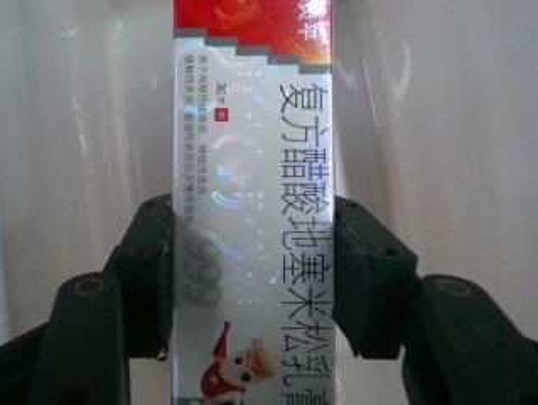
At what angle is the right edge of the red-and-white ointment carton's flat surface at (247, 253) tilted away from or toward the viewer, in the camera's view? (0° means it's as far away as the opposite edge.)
away by 4 degrees
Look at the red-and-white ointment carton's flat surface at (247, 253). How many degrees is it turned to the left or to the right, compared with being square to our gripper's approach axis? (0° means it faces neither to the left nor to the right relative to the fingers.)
left by 1 degree
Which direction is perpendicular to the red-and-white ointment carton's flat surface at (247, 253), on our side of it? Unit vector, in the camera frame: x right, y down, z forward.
x=0.13, y=-0.04, z=-0.99
